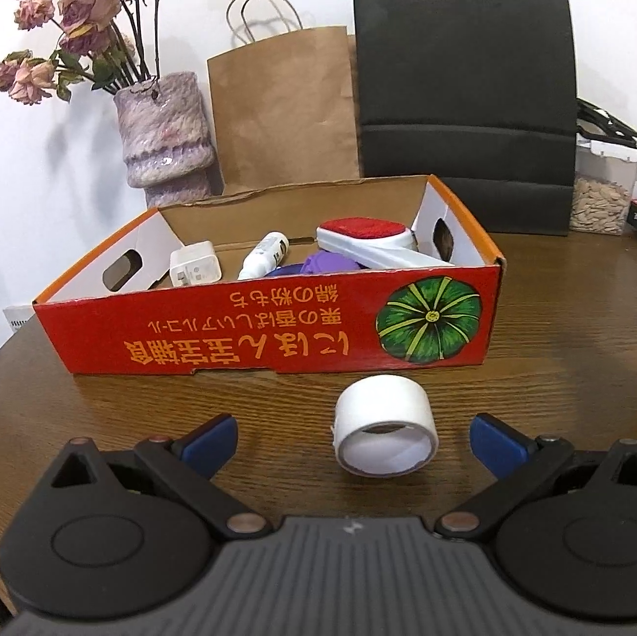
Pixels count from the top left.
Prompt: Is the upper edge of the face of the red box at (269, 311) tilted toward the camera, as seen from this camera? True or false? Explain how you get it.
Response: Normal (right, down, forward): x=-0.09, y=0.60, z=-0.79
Result: true

